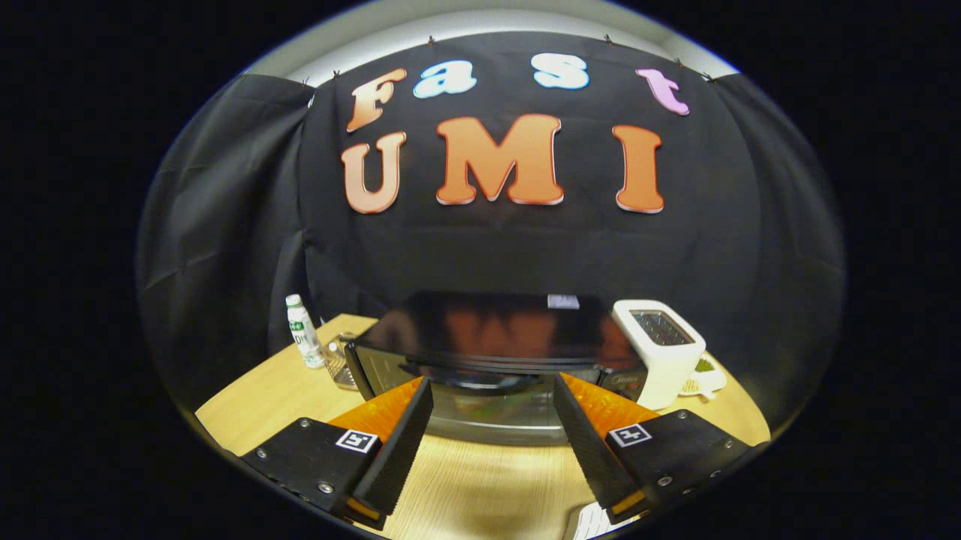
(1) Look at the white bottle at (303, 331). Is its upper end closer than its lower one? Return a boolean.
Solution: true
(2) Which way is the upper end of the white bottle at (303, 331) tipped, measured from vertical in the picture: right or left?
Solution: left
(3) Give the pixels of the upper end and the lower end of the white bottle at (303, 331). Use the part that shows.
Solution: (291, 294) and (319, 368)
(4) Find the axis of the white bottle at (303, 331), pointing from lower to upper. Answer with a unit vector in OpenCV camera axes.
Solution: (-0.06, -0.98, -0.19)
